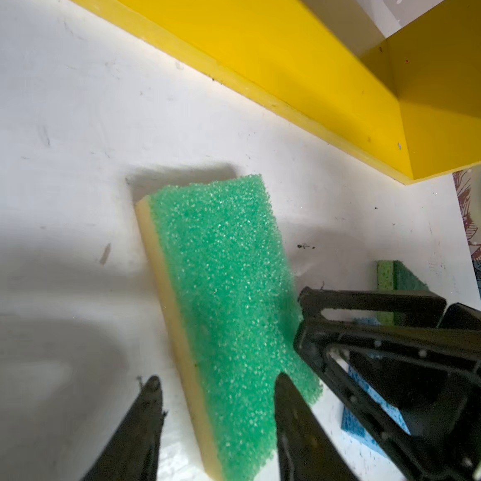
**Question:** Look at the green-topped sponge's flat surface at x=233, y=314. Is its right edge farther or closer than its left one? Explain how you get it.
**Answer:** Normal (right, down, forward): (0.67, -0.17, -0.73)
Result: Farther

